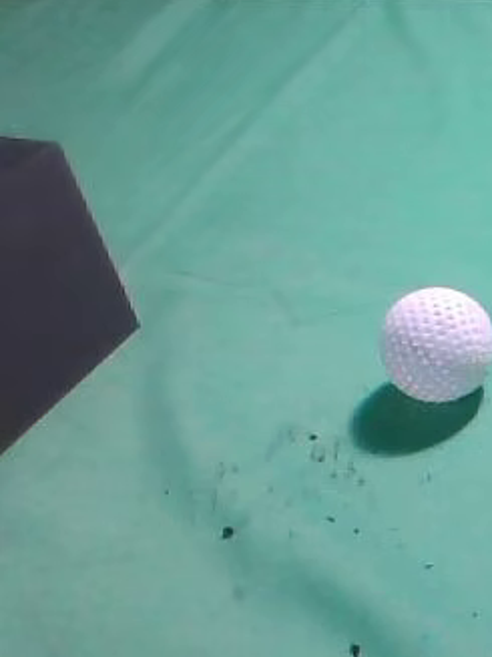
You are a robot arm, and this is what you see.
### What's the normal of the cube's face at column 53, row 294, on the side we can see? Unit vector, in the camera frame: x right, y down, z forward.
[0.81, 0.13, -0.57]

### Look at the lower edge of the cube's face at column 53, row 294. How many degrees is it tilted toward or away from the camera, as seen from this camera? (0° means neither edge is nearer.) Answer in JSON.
{"direction": "away", "degrees": 9}

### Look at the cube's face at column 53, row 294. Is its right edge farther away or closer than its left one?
Farther away

